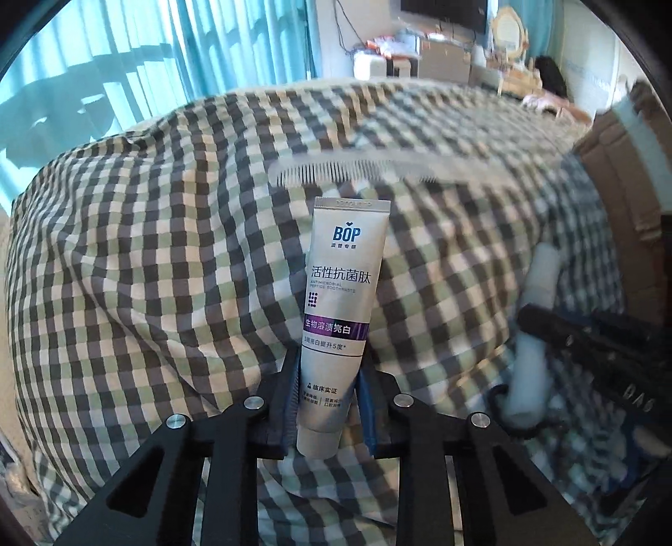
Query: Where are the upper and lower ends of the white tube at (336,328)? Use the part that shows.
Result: (353,196) and (316,458)
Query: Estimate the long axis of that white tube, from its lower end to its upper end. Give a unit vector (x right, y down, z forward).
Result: [0.13, -0.99, -0.04]
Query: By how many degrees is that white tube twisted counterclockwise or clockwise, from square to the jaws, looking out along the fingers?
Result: 7 degrees clockwise
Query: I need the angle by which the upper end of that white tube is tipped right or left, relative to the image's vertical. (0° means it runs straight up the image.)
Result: 8 degrees right
